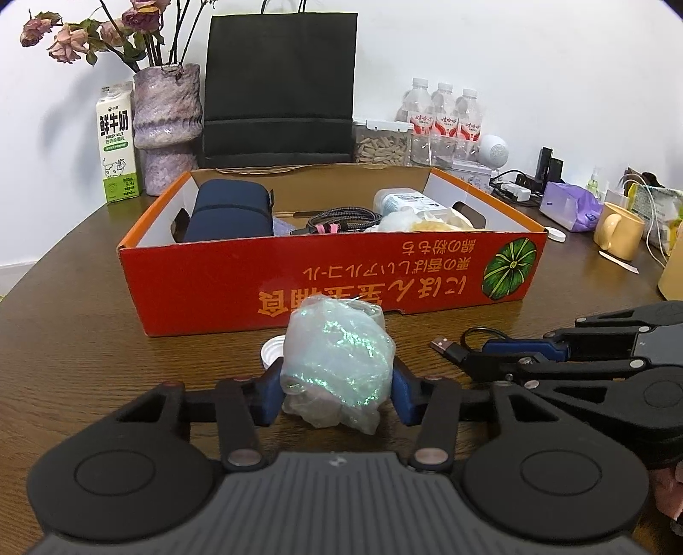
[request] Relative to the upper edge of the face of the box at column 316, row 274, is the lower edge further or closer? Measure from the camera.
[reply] Further.
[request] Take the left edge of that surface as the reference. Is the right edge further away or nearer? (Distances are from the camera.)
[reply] Further away.
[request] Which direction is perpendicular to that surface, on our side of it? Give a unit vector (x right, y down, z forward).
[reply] (0.22, 0.55, -0.81)
